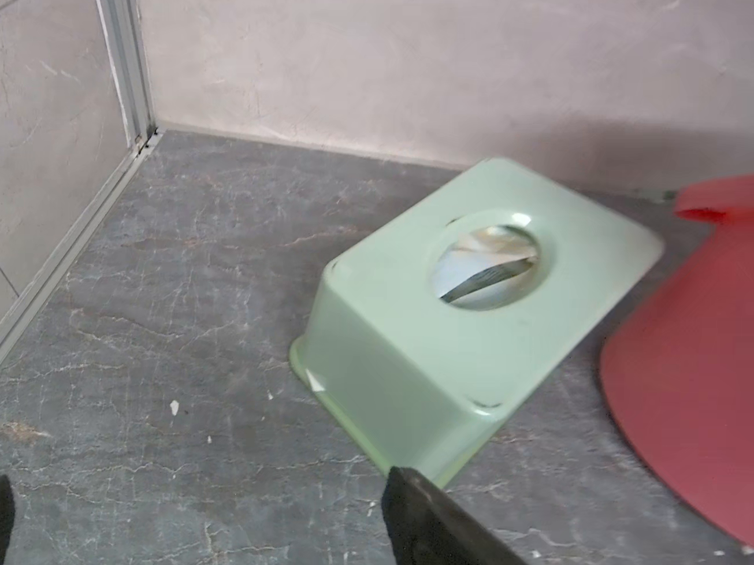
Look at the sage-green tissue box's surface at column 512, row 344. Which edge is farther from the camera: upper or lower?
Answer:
the upper edge
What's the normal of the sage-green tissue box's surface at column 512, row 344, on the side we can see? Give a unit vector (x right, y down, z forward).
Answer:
[0.26, -0.63, -0.73]
